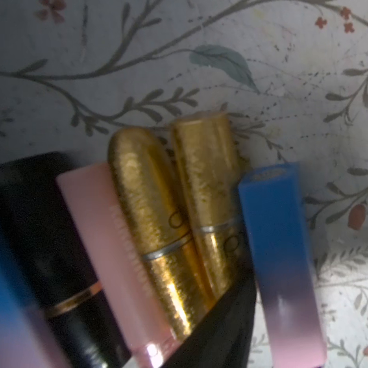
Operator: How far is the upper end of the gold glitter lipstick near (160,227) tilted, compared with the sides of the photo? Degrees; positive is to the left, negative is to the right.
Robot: 19
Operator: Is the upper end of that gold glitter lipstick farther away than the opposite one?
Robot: Nope.
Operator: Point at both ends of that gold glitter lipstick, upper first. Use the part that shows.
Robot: (125,128) and (196,330)
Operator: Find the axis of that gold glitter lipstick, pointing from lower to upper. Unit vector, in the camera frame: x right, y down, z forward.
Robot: x=-0.33, y=-0.94, z=-0.12
